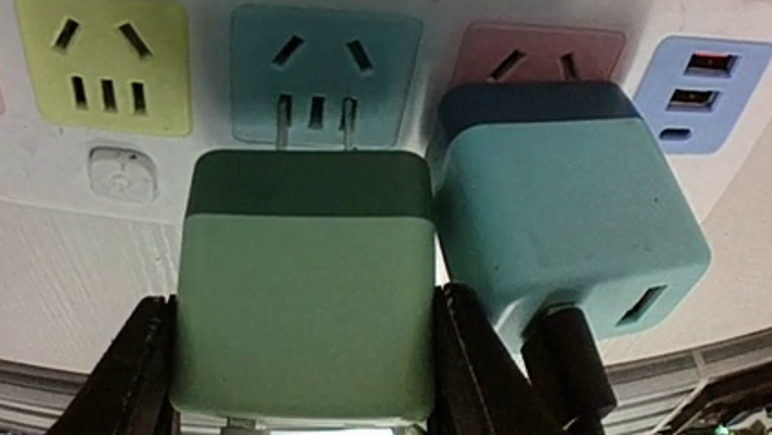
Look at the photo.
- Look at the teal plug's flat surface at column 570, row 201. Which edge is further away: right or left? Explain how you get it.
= Normal (right, down, forward): x=0.11, y=-0.51, z=-0.85
Result: right
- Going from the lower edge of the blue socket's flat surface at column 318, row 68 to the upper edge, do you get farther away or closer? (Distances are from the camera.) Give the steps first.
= Normal (right, down, forward): x=0.08, y=0.79, z=-0.61
Result: closer
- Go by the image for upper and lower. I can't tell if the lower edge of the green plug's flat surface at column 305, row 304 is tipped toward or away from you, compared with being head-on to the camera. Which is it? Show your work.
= Normal (right, down, forward): x=0.07, y=-0.36, z=-0.93
Result: toward
